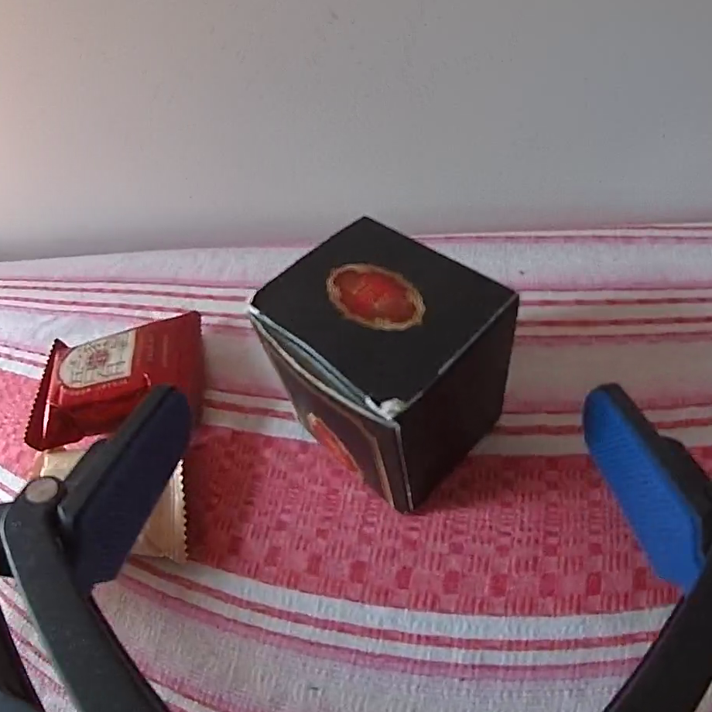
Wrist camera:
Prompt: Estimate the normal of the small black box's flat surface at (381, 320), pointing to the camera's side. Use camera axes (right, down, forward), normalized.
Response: [-0.13, -0.52, -0.85]

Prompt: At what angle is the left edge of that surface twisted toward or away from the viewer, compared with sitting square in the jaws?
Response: 5 degrees away

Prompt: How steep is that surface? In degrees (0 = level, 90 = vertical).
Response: 6 degrees

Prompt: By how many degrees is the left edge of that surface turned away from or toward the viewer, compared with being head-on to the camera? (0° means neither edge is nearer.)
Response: 6 degrees away

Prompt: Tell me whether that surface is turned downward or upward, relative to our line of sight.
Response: up

